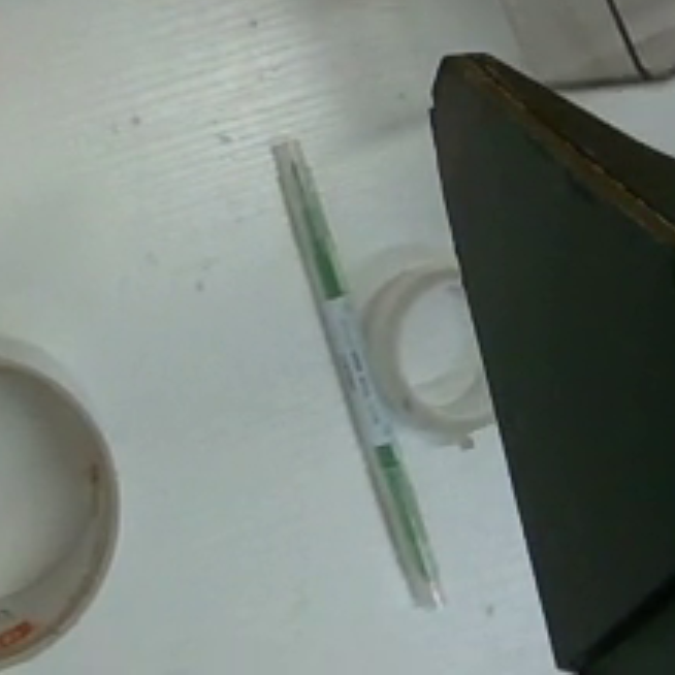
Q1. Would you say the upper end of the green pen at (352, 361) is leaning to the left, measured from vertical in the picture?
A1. yes

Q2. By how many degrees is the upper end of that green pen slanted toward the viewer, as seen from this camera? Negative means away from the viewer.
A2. 13

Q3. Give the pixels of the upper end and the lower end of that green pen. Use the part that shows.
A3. (282, 142) and (430, 608)

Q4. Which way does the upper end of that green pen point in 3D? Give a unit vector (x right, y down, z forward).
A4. [-0.29, -0.94, -0.19]

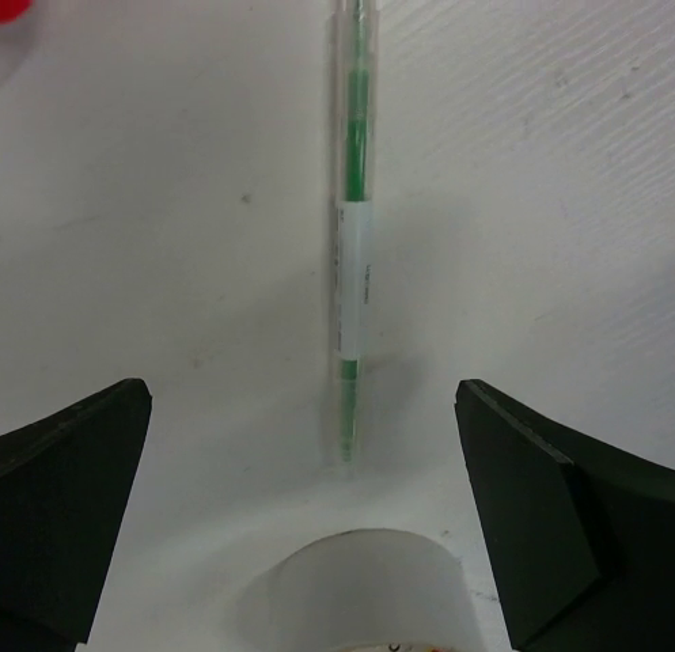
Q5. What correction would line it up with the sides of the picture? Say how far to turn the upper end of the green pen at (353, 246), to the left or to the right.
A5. turn it 2° left

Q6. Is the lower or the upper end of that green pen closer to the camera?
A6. upper

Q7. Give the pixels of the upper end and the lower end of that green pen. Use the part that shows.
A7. (359, 0) and (347, 463)

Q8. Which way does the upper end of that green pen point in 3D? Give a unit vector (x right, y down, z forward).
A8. [0.01, -0.88, -0.48]

